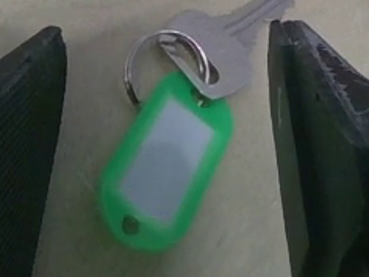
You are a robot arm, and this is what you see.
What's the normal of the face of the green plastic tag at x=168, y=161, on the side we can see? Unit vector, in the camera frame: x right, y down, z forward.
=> (0.55, -0.39, -0.74)
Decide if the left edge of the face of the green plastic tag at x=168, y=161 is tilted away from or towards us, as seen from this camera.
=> Towards
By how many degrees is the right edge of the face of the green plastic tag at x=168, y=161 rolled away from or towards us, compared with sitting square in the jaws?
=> 34 degrees away
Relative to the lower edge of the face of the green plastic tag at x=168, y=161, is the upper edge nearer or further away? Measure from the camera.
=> Further away
